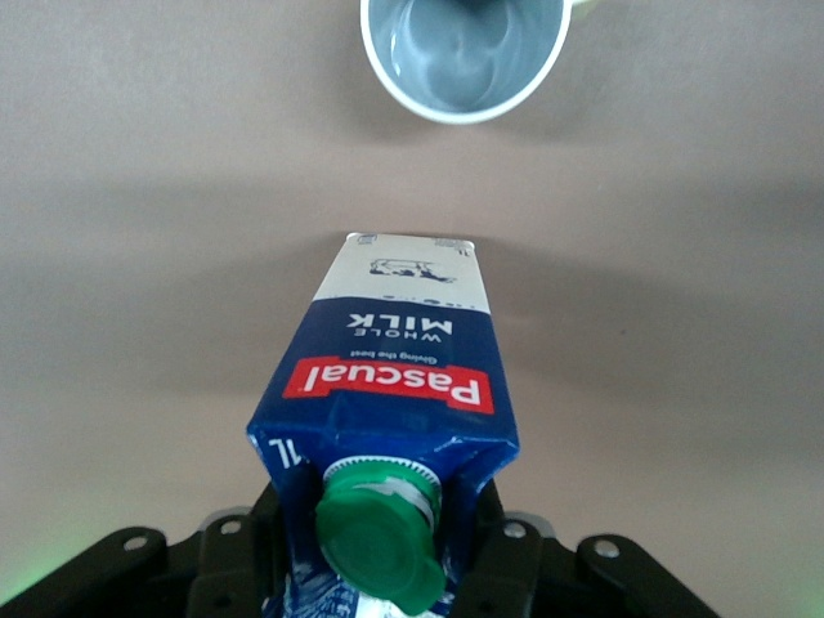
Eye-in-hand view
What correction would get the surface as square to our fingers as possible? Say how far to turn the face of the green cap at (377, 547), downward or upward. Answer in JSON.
{"turn": "up", "degrees": 6}

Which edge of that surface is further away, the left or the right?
The left edge

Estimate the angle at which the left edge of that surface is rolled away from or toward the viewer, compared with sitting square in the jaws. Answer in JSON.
{"direction": "away", "degrees": 15}

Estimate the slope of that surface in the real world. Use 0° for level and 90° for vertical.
15 deg

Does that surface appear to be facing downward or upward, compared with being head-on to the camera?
Down

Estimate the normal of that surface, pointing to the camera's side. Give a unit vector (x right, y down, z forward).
(-0.26, 0.19, -0.95)

